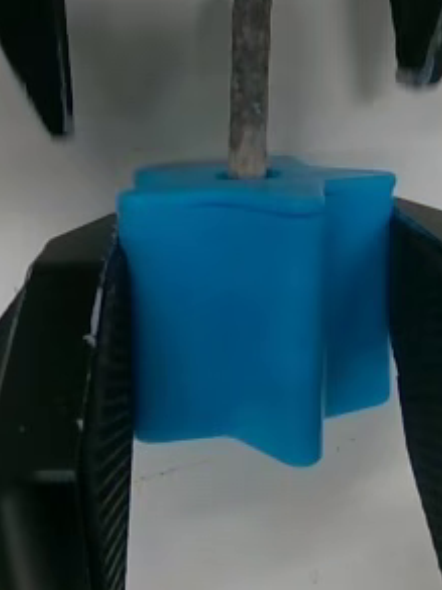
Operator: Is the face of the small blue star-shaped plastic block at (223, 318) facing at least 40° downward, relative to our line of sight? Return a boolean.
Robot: False
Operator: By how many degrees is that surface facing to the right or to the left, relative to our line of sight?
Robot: Left by 11°
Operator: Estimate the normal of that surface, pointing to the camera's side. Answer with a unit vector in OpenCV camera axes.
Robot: [-0.19, 0.27, -0.95]
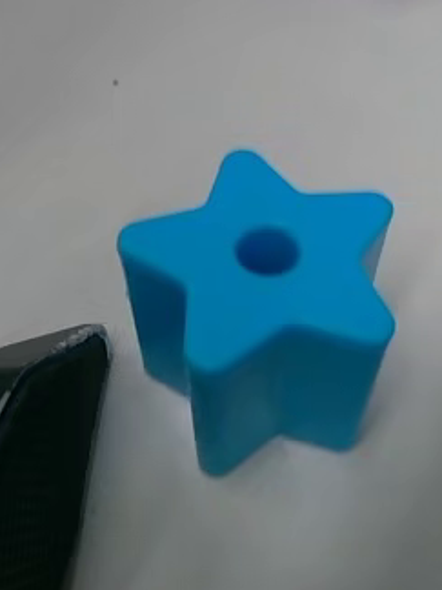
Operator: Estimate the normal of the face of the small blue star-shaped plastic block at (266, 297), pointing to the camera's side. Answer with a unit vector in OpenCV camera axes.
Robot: [-0.01, -0.65, -0.76]
